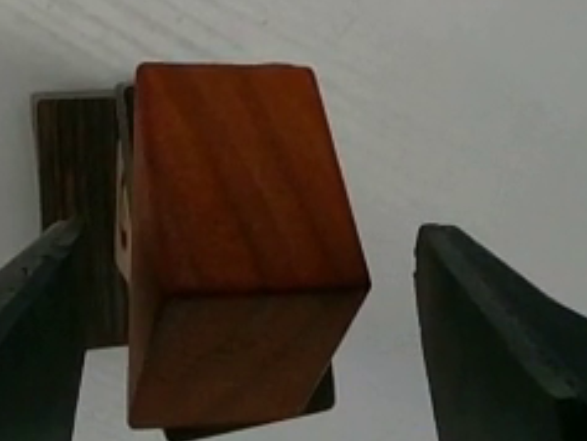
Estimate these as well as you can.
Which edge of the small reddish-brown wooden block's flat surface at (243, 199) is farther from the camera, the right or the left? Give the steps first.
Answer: Normal (right, down, forward): x=0.24, y=-0.43, z=-0.87
Result: Right
